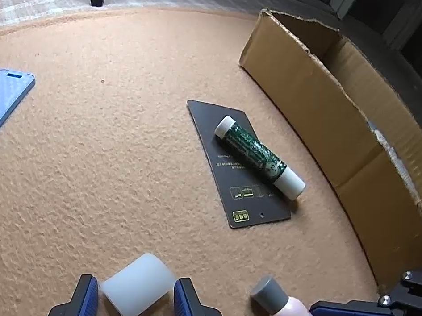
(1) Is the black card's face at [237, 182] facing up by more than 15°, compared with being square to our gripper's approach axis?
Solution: Yes.
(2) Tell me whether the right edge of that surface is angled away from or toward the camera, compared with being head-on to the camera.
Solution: Away.
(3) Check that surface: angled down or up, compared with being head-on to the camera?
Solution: Up.
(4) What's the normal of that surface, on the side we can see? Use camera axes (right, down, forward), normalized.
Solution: (0.36, -0.56, -0.74)
